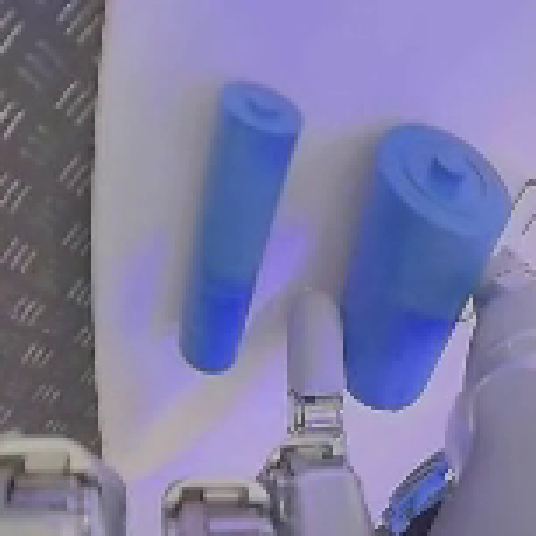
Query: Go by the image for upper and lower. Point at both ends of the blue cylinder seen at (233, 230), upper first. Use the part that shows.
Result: (270, 89) and (203, 371)
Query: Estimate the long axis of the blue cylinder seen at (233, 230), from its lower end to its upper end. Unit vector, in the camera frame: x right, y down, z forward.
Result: [0.27, -0.75, -0.60]
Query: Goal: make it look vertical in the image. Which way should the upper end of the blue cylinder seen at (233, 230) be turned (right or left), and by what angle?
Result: turn it 13° left
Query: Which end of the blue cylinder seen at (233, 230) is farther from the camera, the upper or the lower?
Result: lower
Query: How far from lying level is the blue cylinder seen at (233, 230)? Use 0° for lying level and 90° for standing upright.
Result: 1°
